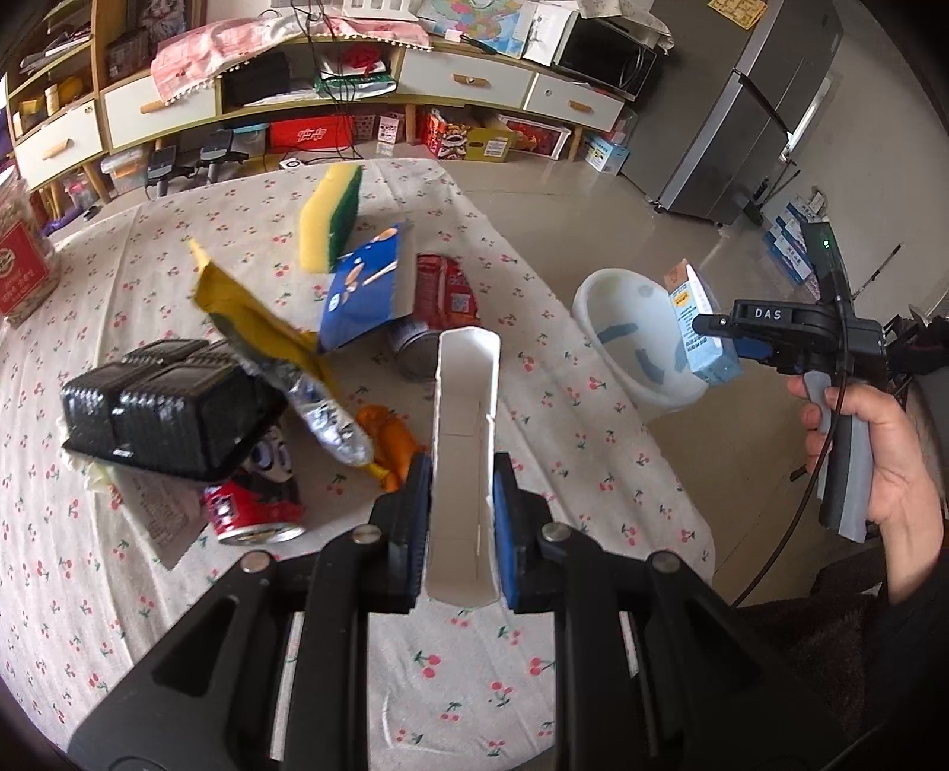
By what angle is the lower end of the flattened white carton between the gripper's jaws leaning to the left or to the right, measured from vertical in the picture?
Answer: 3° left
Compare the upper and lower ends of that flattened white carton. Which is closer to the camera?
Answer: Lower
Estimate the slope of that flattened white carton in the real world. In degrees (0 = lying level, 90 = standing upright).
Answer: 4°
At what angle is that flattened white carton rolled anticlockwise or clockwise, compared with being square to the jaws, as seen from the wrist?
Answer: 4° clockwise
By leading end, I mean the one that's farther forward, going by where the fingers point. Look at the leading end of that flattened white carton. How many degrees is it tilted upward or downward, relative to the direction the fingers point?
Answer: 46° up
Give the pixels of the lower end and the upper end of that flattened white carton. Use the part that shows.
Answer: (459, 608) and (472, 326)
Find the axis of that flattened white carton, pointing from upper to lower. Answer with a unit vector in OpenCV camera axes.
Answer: x=-0.03, y=0.89, z=-0.46
